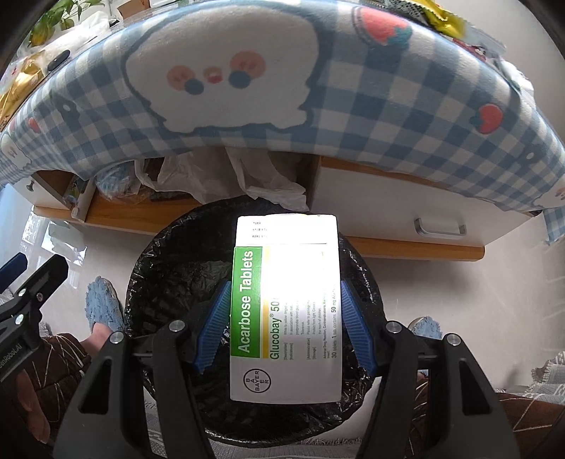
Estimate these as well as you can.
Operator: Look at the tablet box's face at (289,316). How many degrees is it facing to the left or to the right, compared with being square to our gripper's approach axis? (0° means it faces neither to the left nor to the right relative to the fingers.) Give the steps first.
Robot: Normal (right, down, forward): [-0.03, -0.39, -0.92]
Fingers: [0.02, -0.25, 0.97]
Result: 1° to the left
